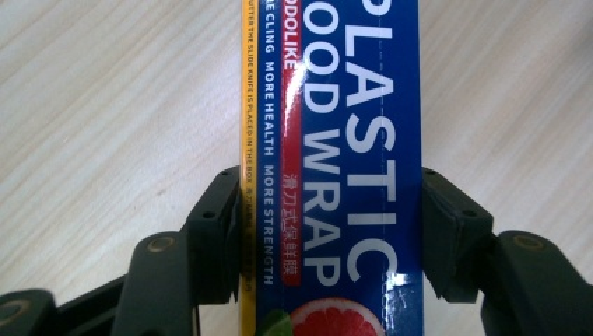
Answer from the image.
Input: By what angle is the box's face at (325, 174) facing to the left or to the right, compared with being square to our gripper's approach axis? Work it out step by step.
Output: Normal (right, down, forward): [0.04, -0.08, -1.00]
Fingers: [0.00, -0.30, 0.95]
Result: 3 degrees to the right
